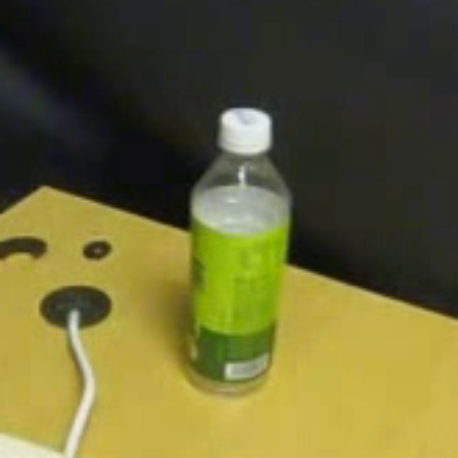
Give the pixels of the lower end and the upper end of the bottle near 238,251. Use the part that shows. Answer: 229,392 and 242,109
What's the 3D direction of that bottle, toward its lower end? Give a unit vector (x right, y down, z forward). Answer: (-0.03, 0.93, 0.36)
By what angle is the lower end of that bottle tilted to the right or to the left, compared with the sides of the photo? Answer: 3° left
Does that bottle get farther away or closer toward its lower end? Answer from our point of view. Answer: farther away
